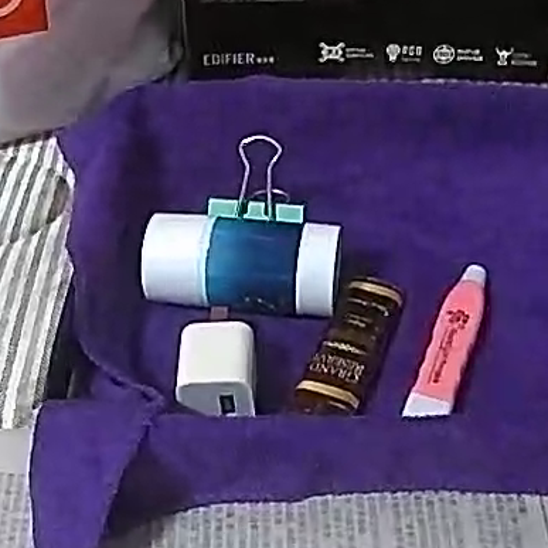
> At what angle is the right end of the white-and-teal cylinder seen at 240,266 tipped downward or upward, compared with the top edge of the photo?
5° downward
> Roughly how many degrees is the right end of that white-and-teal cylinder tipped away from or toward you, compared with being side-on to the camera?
10° toward me
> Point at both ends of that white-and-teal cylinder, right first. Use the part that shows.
338,275 and 141,257
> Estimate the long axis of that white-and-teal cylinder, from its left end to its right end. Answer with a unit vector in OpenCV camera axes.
(0.99, 0.09, -0.12)
